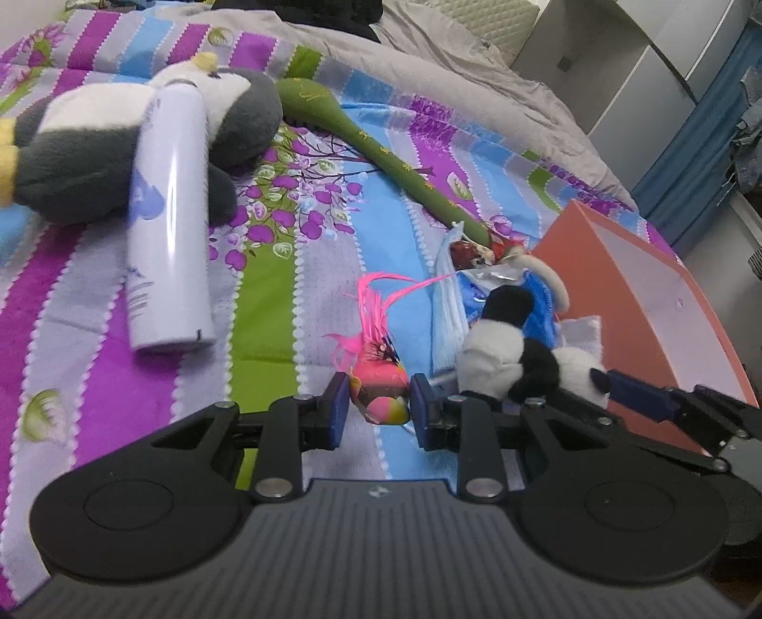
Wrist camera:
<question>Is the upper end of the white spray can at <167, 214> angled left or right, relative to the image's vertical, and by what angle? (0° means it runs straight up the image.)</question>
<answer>Right by 3°</answer>
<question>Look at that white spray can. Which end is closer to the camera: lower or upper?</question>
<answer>Lower</answer>
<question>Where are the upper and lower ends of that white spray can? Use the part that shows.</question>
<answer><184, 80> and <172, 351></answer>
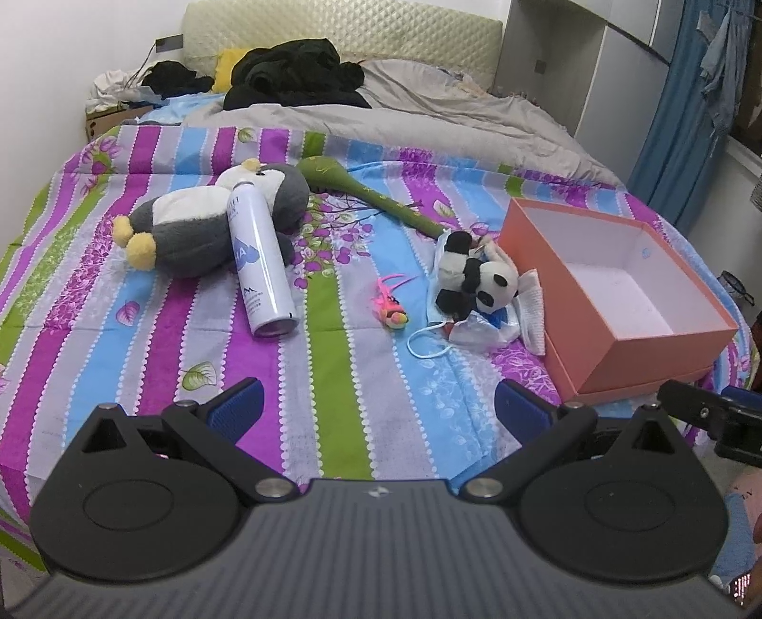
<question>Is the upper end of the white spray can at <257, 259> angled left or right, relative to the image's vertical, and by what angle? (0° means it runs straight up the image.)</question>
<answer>Left by 12°</answer>
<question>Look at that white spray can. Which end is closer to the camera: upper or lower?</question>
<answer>Lower</answer>
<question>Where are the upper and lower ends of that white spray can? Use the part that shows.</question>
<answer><242, 181> and <276, 336></answer>
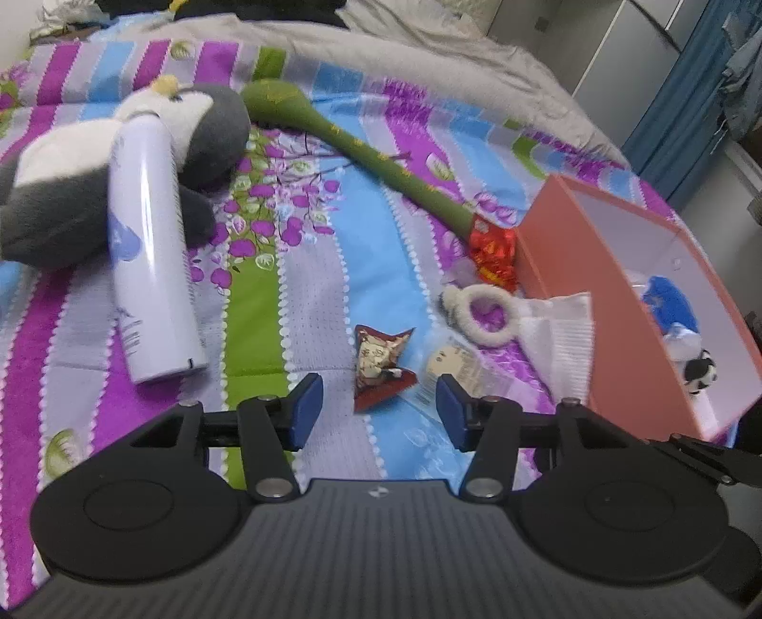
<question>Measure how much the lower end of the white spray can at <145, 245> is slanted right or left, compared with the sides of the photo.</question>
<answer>Right by 5°</answer>
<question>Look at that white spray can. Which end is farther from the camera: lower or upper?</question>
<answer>Upper</answer>
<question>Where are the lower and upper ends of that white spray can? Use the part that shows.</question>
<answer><169, 378> and <143, 111></answer>
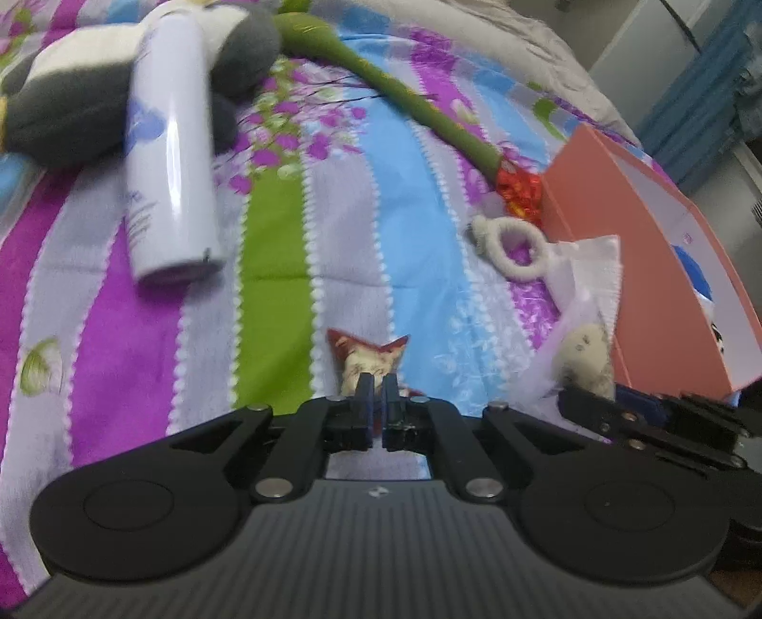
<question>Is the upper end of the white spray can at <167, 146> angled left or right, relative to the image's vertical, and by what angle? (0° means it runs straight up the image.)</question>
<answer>Left by 1°</answer>
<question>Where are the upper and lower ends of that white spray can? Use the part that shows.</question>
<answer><175, 11> and <182, 282></answer>
